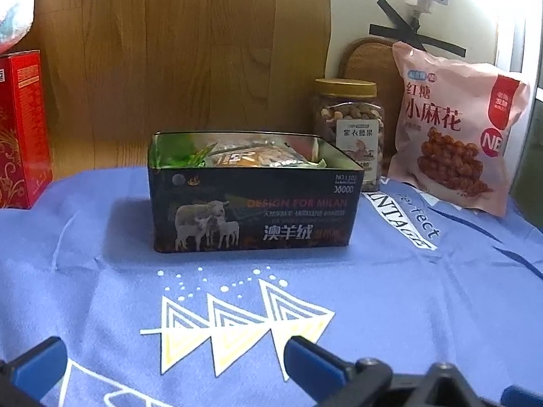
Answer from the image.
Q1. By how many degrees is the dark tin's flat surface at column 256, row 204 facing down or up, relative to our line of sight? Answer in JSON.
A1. {"direction": "down", "degrees": 27}

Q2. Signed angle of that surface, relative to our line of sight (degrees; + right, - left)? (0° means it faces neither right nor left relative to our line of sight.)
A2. 15

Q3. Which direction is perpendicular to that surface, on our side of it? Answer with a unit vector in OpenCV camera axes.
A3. (0.27, 0.44, -0.86)

